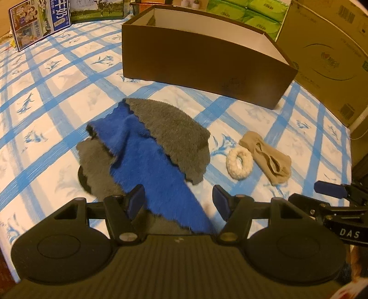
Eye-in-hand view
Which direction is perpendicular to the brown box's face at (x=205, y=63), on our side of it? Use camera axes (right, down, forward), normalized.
x=-0.10, y=0.83, z=-0.56
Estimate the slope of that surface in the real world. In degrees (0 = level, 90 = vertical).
89 degrees.
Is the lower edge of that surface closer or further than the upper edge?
Further.
